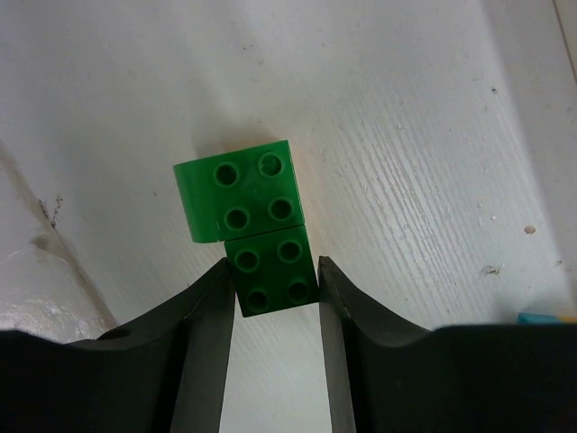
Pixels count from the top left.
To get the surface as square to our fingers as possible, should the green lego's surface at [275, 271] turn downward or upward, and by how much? turn it 39° downward
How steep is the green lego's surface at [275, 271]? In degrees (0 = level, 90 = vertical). 0°
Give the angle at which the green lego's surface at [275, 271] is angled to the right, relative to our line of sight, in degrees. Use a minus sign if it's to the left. 0
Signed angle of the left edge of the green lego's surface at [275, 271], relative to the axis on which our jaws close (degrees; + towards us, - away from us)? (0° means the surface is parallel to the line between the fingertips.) 2
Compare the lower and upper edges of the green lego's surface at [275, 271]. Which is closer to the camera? the upper edge
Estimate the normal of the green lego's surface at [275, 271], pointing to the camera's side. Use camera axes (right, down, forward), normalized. (0.03, 0.18, -0.98)
